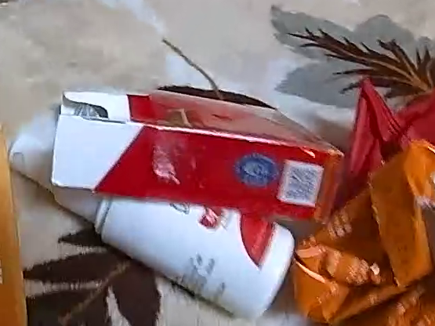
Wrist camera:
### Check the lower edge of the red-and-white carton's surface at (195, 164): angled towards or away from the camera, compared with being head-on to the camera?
Away

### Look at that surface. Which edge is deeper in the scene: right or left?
Right

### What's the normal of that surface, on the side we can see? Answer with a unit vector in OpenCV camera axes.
[0.24, 0.32, -0.92]

